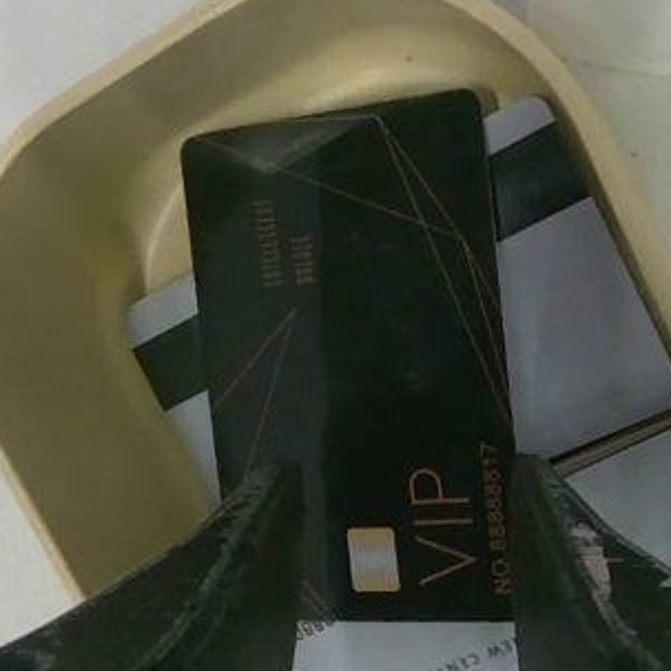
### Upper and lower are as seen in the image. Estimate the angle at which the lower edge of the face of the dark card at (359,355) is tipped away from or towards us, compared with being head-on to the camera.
Away by 9 degrees.

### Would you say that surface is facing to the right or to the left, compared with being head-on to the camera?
Left.

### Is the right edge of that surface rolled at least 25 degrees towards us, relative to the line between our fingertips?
No.

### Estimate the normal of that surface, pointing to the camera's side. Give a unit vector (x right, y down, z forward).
x=-0.32, y=0.12, z=-0.94

